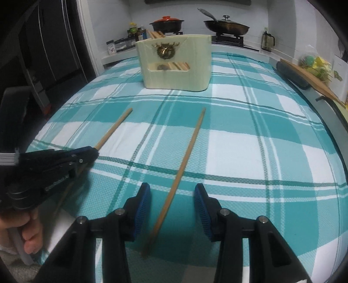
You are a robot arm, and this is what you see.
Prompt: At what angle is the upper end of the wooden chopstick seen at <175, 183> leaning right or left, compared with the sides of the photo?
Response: Right by 22°.

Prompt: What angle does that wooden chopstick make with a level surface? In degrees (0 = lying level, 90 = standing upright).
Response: 1°.

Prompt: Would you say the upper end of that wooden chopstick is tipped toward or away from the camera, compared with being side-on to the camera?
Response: Away.

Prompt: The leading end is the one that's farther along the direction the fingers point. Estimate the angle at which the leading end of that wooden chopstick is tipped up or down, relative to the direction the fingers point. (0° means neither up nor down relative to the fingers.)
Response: Up by 39°.

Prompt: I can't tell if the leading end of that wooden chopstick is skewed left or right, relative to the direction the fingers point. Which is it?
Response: Right.

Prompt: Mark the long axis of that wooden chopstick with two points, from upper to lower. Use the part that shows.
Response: <205, 107> and <143, 257>

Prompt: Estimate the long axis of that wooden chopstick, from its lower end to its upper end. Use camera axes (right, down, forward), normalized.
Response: (0.35, -0.71, 0.61)

